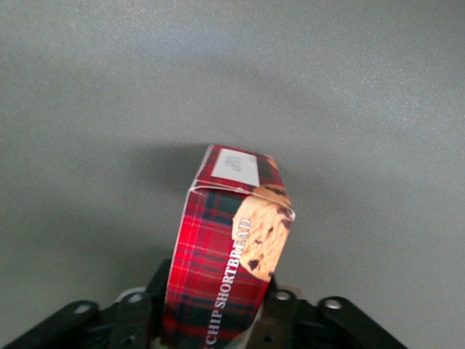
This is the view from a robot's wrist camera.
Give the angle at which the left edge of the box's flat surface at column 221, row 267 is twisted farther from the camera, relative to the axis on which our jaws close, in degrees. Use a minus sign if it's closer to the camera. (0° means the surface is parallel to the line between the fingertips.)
-3
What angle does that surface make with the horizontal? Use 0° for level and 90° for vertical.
4 degrees.
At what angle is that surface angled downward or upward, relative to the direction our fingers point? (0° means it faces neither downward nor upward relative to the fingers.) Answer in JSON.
{"direction": "down", "degrees": 4}
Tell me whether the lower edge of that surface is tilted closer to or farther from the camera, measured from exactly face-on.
Farther.
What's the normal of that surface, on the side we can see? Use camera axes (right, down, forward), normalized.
(0.04, 0.21, -0.98)
